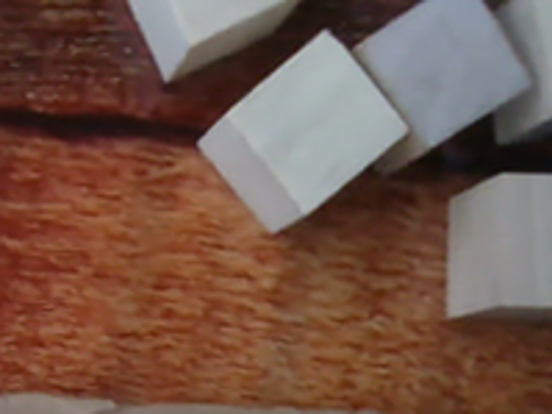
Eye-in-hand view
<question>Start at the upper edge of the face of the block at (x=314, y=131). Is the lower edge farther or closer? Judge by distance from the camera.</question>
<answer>closer</answer>
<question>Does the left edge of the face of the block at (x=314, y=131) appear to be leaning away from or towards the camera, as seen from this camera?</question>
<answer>towards the camera</answer>
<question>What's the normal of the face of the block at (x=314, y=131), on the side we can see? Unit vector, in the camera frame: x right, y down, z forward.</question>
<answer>(0.16, -0.20, -0.97)</answer>
